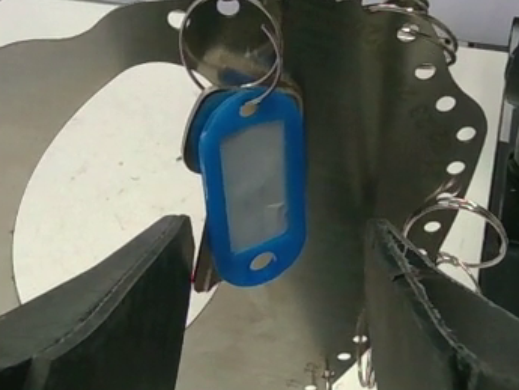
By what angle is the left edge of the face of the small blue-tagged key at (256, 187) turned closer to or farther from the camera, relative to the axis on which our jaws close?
Closer to the camera by 21°

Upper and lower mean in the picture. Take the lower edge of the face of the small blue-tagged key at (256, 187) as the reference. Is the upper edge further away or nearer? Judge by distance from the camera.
Nearer

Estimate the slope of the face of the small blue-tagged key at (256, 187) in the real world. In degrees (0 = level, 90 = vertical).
81°

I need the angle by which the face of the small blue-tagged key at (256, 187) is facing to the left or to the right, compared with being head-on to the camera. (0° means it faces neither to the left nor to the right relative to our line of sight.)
To the right by 19°

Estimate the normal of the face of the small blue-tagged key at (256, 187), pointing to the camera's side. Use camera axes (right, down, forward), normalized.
x=0.30, y=0.47, z=-0.83

